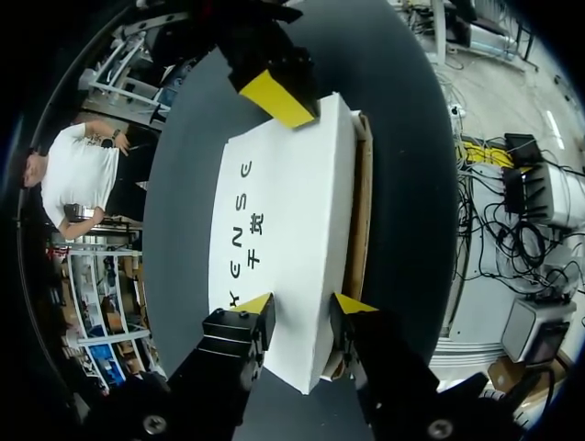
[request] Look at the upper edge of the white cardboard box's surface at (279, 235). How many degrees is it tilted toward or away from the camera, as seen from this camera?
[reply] Away by 2°
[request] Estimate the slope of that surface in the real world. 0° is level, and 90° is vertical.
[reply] 7°
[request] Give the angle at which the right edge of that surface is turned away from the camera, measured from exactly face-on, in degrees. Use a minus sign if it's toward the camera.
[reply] -43
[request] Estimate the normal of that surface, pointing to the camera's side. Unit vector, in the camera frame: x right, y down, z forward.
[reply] [-0.63, -0.09, -0.77]
